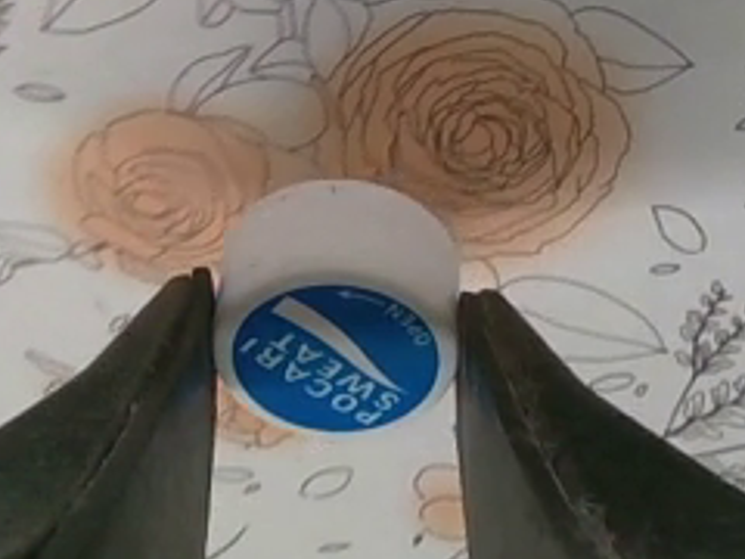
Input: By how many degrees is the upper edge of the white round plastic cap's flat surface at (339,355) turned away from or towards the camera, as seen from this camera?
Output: towards by 41 degrees
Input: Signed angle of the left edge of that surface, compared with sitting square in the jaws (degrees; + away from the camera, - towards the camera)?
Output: -1
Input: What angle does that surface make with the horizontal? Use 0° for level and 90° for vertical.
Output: 6 degrees
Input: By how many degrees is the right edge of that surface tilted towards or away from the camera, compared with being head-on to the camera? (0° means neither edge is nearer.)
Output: away by 1 degree
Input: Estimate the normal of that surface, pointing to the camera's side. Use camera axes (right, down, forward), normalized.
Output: [0.03, 0.61, -0.79]
